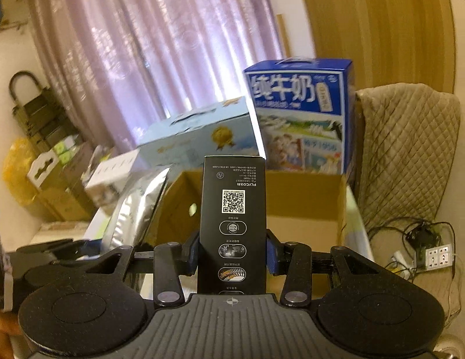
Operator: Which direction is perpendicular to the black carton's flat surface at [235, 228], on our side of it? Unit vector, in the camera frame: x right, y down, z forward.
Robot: x=-0.02, y=-0.35, z=-0.94
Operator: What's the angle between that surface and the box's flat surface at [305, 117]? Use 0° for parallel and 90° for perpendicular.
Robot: 74°
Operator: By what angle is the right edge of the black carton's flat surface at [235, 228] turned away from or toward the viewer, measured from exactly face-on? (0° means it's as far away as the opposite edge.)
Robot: 0°
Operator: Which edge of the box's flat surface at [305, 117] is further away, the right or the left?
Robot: left
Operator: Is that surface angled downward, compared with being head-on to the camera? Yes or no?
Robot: yes
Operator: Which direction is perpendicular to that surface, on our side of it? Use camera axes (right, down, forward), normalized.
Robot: x=-0.60, y=0.62, z=-0.51
